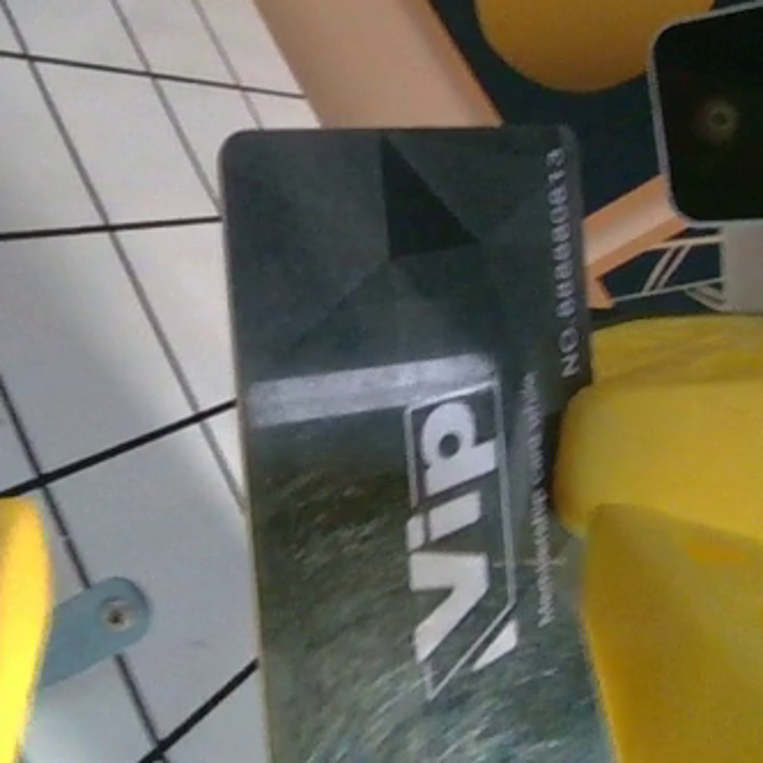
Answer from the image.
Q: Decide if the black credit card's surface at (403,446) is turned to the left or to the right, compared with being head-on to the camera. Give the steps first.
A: Normal (right, down, forward): x=0.57, y=0.13, z=-0.81
Result: right
